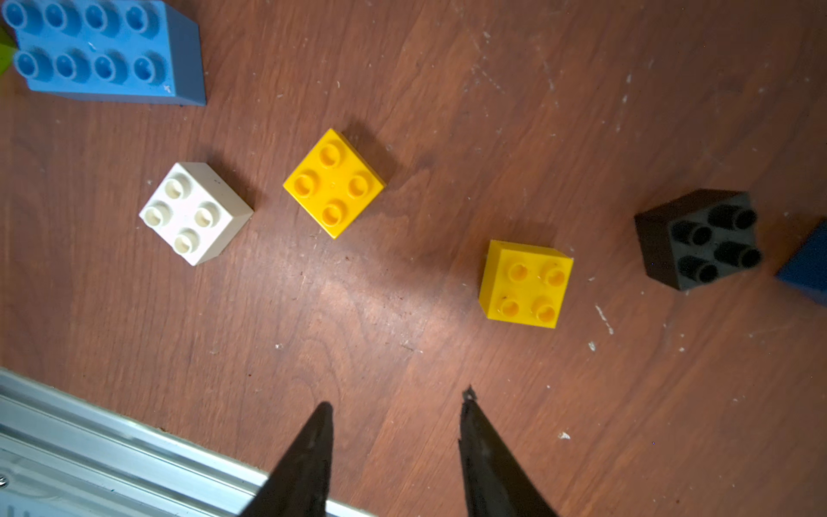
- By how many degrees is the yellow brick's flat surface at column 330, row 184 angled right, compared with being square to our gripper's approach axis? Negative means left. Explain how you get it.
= Normal (right, down, forward): x=0.03, y=0.23, z=-0.97
Fingers: x=-0.02, y=-0.45, z=0.89
Result: 0
